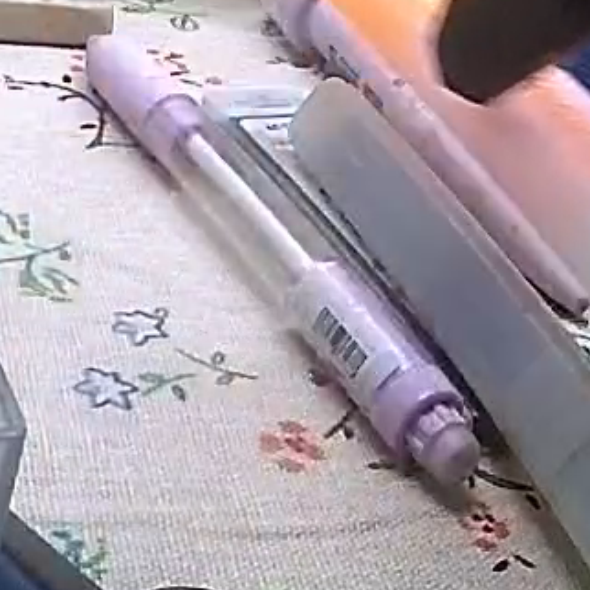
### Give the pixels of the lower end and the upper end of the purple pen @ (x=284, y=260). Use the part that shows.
(x=468, y=481) and (x=88, y=47)

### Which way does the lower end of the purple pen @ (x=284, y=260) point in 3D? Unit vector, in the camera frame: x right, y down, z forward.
[0.49, 0.55, -0.68]

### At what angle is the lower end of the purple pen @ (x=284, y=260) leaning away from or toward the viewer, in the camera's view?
46° toward the viewer

